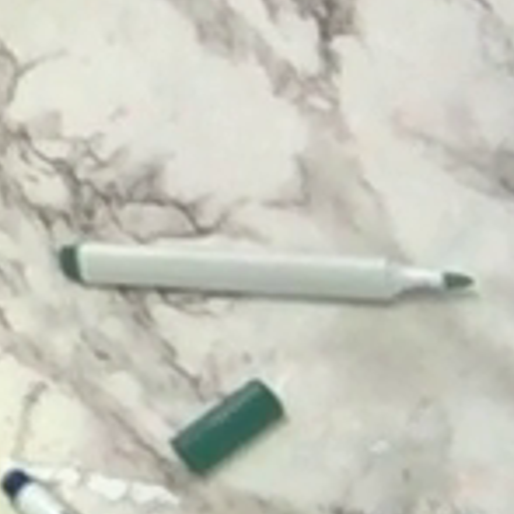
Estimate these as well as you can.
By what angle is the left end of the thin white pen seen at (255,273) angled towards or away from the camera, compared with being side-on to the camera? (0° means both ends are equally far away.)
10° away
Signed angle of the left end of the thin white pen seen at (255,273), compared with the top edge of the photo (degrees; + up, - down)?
3
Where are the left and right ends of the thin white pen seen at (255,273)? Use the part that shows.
(60,262) and (470,285)
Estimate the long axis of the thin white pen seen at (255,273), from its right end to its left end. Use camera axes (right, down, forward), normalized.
x=-0.99, y=-0.03, z=0.17
